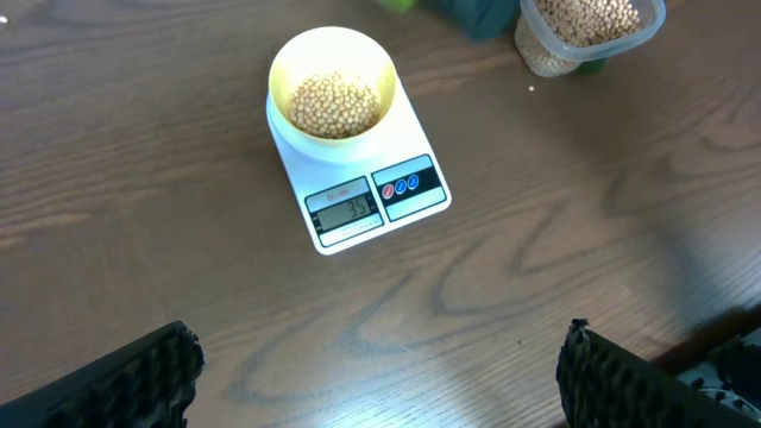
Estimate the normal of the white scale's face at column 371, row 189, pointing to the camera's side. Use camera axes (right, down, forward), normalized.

x=0.13, y=-0.16, z=-0.98

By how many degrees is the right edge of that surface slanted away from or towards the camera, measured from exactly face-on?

7° away from the camera.

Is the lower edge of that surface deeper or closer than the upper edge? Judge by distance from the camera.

Closer.

